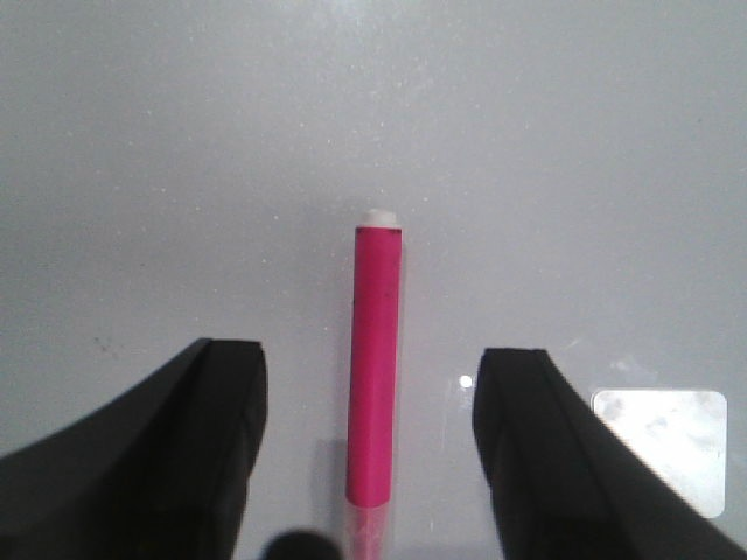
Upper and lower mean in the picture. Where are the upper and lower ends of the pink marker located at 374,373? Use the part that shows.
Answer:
381,210 and 366,559
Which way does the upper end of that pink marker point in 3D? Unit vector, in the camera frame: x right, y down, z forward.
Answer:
(0.04, -0.99, -0.13)
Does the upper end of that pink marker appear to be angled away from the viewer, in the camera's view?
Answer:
nope
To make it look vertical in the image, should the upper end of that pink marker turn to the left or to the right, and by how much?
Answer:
turn it to the left by 2°
